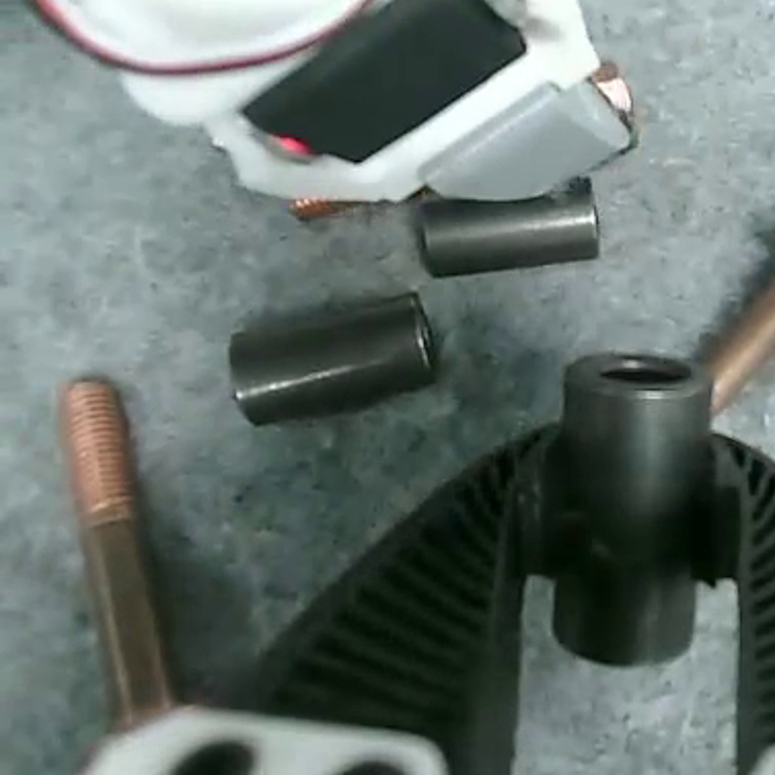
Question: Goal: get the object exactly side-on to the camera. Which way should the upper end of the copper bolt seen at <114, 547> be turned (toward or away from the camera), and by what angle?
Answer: turn it toward the camera by 26°

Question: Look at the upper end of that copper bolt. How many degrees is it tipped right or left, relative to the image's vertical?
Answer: left by 10°

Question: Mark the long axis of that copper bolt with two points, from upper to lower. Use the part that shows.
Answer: <85, 380> and <145, 721>

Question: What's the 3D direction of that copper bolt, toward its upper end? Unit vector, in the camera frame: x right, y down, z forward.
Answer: x=-0.29, y=-0.82, z=0.49

